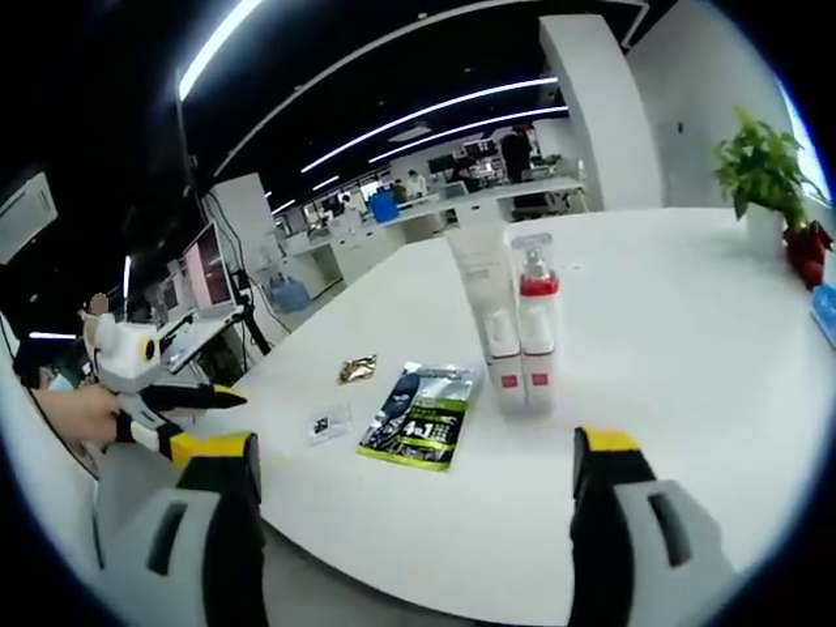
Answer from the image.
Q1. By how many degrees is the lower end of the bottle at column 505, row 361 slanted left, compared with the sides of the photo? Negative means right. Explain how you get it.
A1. Ends: lower column 513, row 411; upper column 495, row 310
Result: -10

